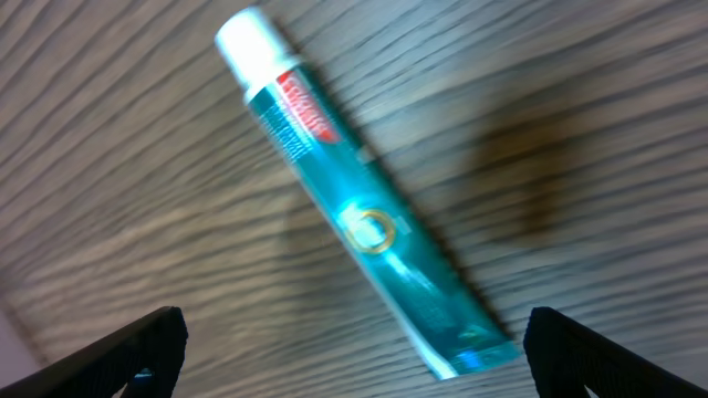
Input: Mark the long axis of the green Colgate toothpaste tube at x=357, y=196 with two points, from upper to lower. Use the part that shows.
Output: x=232, y=17 and x=484, y=378
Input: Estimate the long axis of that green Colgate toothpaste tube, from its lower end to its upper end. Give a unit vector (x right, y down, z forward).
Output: [-0.57, -0.81, -0.16]
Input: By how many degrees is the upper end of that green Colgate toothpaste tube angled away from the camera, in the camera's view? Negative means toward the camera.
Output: -13
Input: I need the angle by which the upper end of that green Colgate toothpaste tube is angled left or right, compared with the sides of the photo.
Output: 35 deg left
